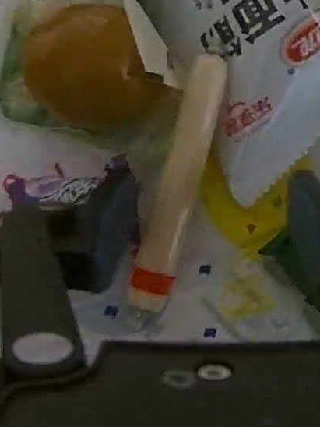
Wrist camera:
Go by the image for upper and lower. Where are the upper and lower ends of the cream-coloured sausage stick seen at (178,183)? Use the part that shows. (214,55) and (143,311)
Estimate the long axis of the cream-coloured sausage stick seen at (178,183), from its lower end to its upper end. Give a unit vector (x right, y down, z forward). [0.27, -0.96, -0.02]
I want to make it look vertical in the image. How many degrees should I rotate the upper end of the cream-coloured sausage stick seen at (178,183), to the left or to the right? Turn it to the left by 15°.
